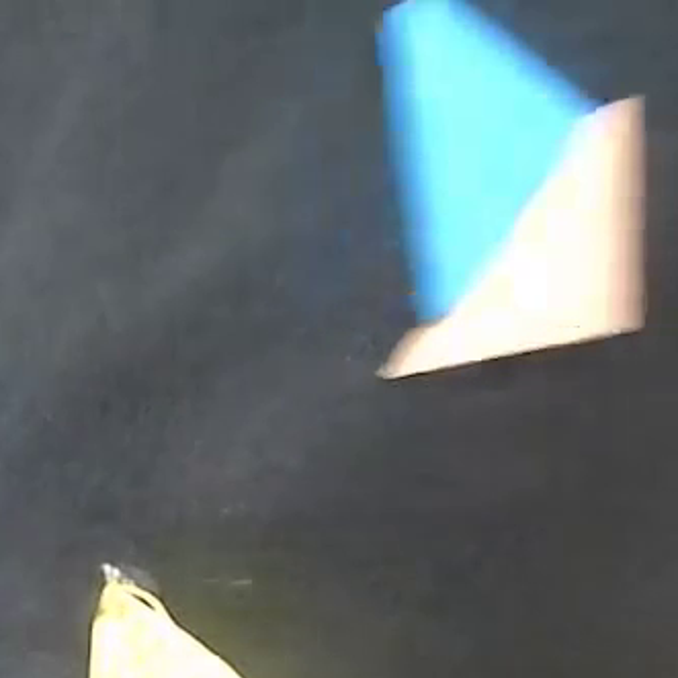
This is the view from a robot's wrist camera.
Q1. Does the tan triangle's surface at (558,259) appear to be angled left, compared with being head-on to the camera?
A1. No.

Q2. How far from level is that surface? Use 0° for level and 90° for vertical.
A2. 3 deg.

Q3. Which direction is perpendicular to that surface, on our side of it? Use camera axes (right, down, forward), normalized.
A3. [0.31, 0.04, -0.95]

